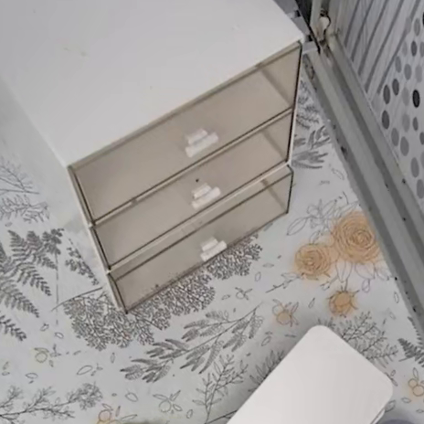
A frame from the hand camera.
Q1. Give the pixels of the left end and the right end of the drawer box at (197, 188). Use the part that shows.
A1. (98, 248) and (297, 127)

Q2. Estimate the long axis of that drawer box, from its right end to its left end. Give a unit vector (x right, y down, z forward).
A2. [-0.83, 0.47, -0.29]

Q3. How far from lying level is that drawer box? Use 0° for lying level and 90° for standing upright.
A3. 1°

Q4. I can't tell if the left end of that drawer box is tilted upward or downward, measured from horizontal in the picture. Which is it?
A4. down

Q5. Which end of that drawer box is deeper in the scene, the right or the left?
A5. right

